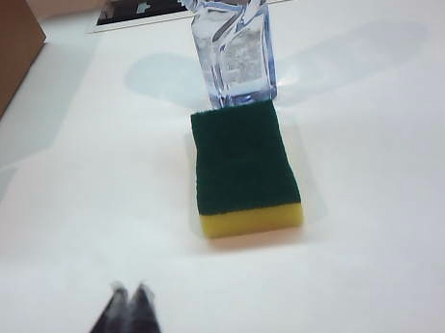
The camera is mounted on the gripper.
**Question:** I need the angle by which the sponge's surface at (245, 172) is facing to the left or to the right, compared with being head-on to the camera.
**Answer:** 8° left.

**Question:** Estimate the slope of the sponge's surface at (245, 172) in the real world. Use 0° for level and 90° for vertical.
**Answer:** 1°.

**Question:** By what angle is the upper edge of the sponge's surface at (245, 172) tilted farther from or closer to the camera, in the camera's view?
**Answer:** 38° farther.

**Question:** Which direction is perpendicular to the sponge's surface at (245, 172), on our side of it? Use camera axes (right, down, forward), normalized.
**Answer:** (-0.15, -0.62, -0.77)

